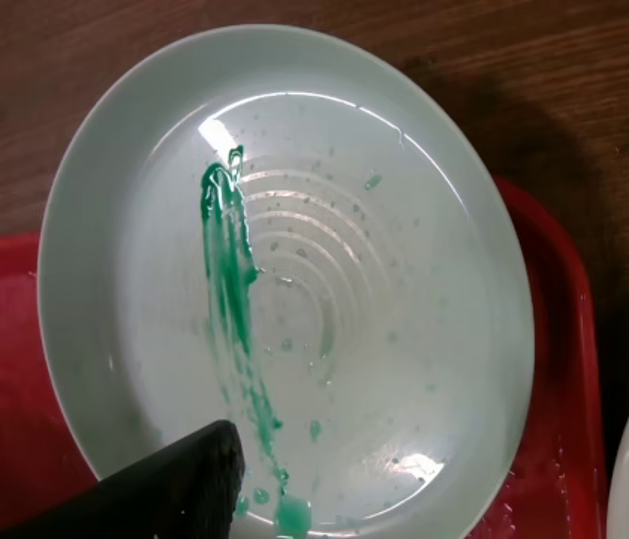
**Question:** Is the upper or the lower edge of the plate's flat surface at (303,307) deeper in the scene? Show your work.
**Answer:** Normal (right, down, forward): x=-0.56, y=0.10, z=-0.82
Result: The lower edge

